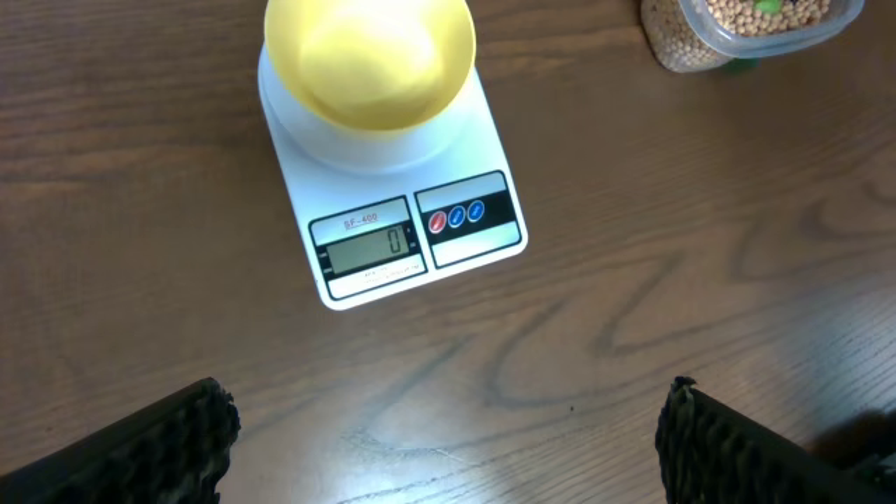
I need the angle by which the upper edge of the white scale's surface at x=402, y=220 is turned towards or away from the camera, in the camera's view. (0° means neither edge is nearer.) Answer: away from the camera by 5°
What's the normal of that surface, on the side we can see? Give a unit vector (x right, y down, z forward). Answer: [0.23, -0.02, -0.97]
